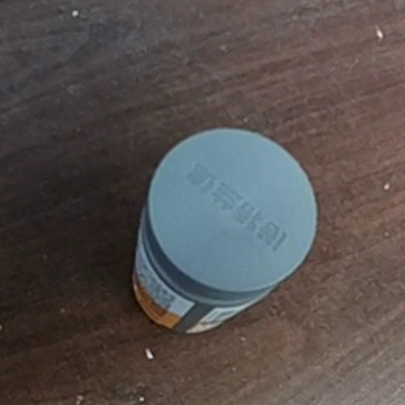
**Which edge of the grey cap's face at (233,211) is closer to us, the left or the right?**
The left edge

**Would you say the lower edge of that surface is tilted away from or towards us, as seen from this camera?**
Towards us

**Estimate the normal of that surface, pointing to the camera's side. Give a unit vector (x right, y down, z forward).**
x=0.16, y=-0.32, z=-0.93

